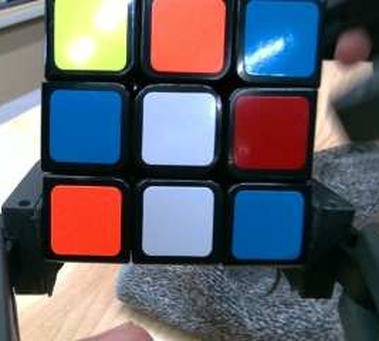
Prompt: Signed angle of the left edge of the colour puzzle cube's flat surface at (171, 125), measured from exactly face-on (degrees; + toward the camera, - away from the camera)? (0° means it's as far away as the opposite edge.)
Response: 5

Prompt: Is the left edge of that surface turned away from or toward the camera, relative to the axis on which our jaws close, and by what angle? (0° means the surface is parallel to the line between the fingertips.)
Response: Away by 3°.

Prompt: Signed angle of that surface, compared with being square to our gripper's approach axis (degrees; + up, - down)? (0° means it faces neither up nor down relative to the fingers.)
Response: 12

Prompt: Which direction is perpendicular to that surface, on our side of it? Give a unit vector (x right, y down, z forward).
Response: x=0.15, y=0.12, z=-0.98

